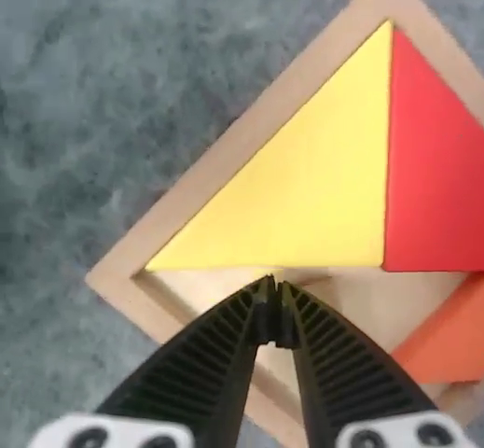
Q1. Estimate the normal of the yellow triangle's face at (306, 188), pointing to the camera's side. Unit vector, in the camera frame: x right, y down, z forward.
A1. x=-0.06, y=0.18, z=-0.98

